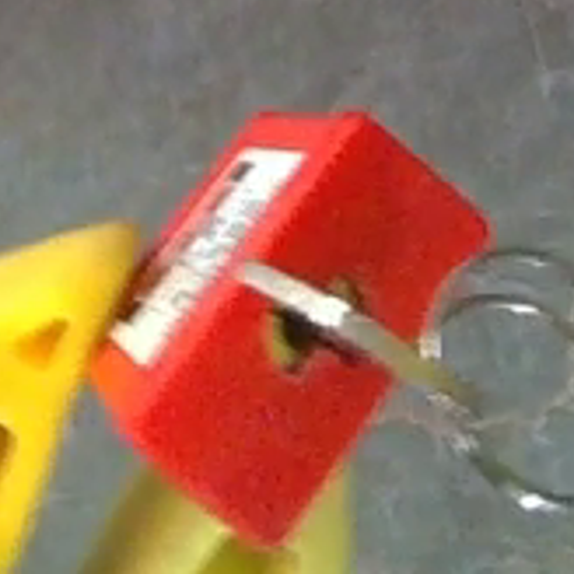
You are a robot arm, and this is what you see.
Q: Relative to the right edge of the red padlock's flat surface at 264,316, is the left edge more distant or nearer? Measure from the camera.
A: nearer
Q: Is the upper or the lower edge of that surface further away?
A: lower
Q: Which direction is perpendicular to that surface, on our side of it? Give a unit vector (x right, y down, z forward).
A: [0.29, 0.18, -0.94]
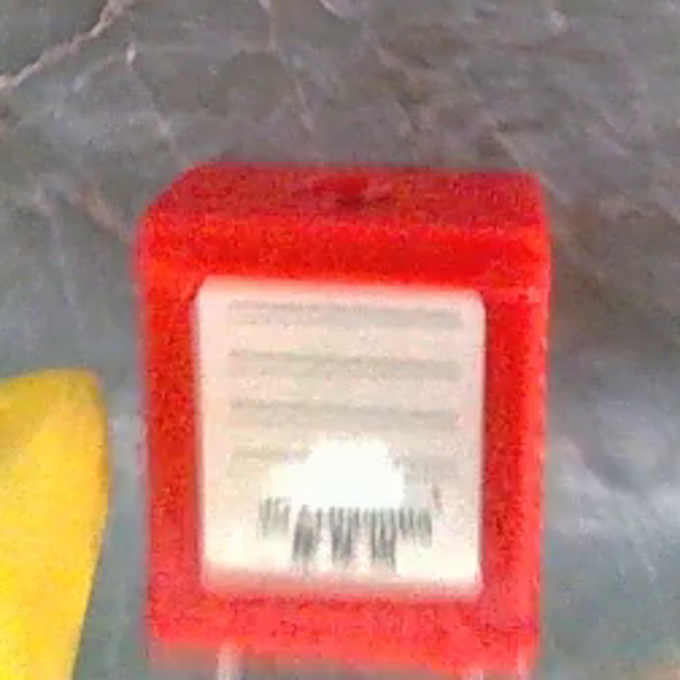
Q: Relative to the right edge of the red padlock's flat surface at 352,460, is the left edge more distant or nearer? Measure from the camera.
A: more distant
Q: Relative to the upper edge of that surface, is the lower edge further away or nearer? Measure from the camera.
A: further away
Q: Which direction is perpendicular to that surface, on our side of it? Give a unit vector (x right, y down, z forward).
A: [-0.17, 0.40, -0.90]
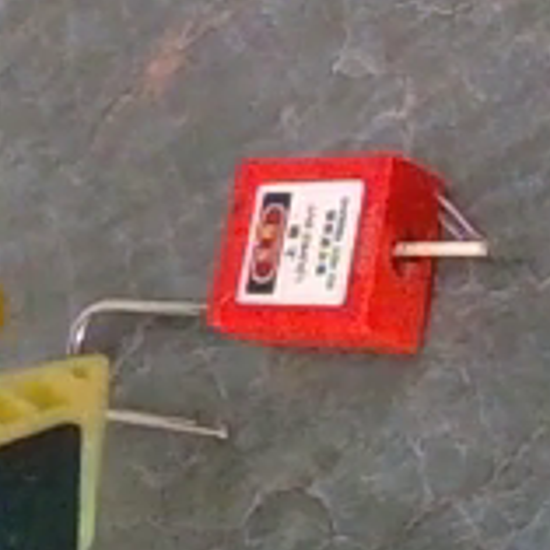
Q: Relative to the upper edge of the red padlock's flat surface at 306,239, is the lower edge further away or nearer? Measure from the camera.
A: nearer
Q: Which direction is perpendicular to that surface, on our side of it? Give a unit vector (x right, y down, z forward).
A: [-0.62, -0.27, -0.73]
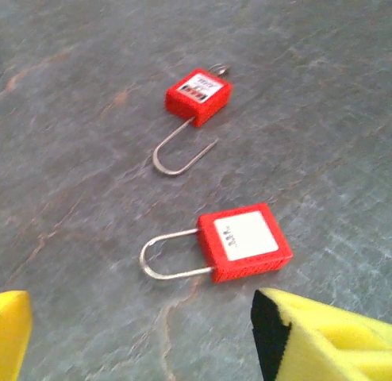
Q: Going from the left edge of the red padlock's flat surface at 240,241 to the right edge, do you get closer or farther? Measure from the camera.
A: farther
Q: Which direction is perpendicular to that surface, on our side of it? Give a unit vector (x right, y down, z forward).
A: [0.13, -0.58, -0.80]
